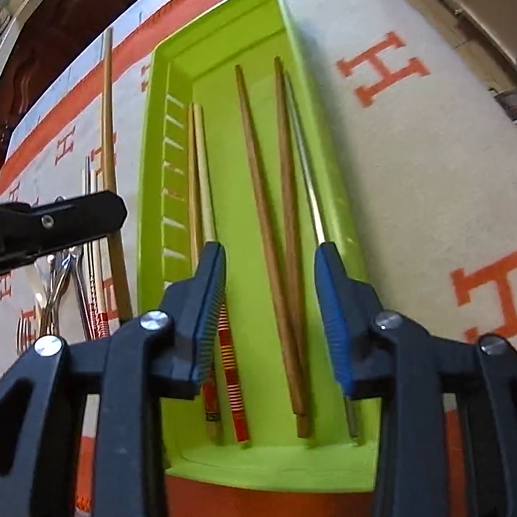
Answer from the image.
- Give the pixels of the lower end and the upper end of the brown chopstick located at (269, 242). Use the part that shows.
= (302, 416) and (238, 65)
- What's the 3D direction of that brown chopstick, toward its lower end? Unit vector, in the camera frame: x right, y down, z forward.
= x=0.15, y=0.93, z=-0.33
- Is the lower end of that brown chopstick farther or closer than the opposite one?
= closer
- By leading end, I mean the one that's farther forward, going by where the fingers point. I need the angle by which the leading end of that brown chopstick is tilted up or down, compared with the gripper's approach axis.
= up by 40 deg
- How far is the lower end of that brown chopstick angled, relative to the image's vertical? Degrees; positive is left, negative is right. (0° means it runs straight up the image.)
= -10
